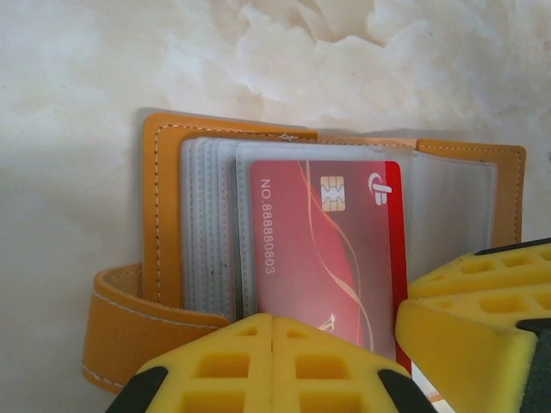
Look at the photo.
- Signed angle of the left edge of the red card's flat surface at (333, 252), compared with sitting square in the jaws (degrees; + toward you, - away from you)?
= 22
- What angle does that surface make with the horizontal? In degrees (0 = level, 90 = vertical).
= 4 degrees
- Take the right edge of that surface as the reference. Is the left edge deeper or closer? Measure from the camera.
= closer
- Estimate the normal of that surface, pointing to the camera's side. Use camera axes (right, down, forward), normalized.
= x=0.39, y=-0.06, z=-0.92
